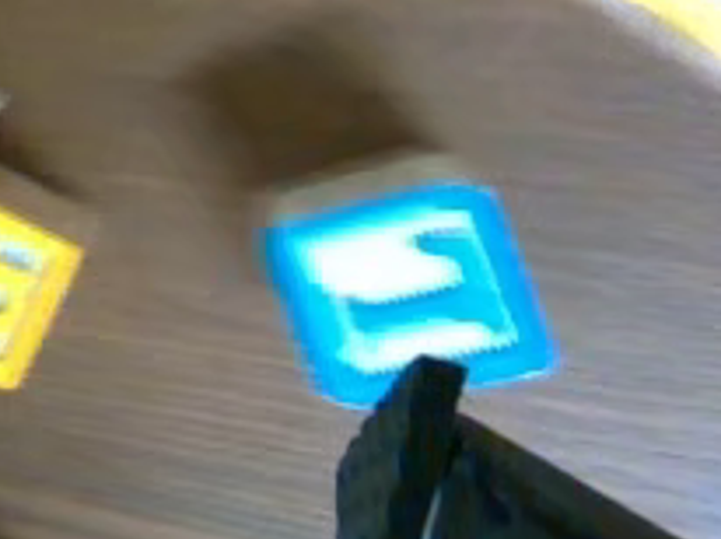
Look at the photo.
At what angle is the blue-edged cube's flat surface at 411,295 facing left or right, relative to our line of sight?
Right by 8 degrees.
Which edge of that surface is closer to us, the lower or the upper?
Upper.
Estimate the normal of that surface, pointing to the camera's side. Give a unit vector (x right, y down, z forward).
[0.11, 0.23, -0.97]
